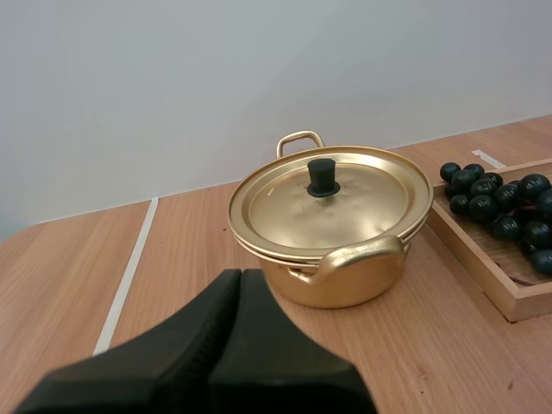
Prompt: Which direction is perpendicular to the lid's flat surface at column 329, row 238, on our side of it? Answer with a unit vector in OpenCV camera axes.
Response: (-0.22, -0.82, -0.53)

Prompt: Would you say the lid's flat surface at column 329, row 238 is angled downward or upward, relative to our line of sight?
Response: Up

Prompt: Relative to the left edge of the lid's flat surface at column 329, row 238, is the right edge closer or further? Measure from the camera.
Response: Closer

